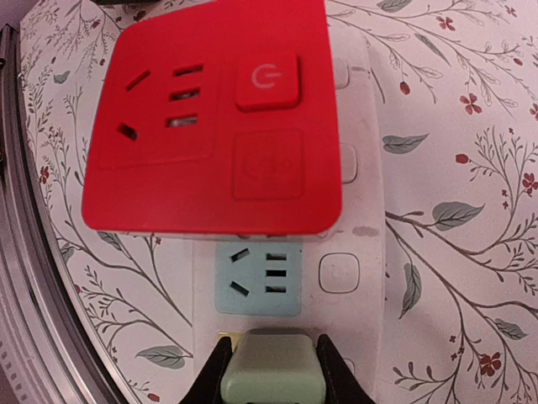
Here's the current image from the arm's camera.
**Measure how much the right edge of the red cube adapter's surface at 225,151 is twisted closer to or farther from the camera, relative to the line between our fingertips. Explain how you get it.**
Normal (right, down, forward): [-0.18, -0.15, -0.97]
Line between the fingertips: [1.00, -0.02, -0.01]
Result: closer by 10 degrees

